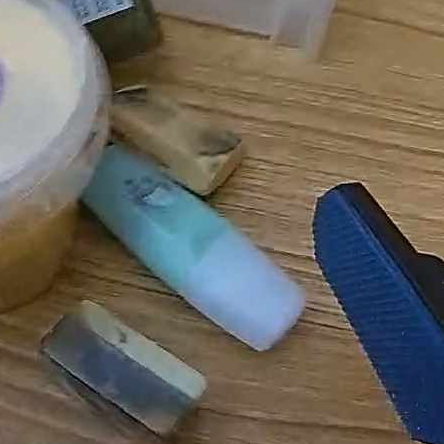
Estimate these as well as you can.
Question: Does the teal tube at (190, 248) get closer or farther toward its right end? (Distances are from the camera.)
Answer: closer

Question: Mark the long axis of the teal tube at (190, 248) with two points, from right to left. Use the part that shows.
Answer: (287, 333) and (93, 161)

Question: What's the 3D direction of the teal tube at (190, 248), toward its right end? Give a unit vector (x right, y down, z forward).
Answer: [0.75, 0.65, -0.14]

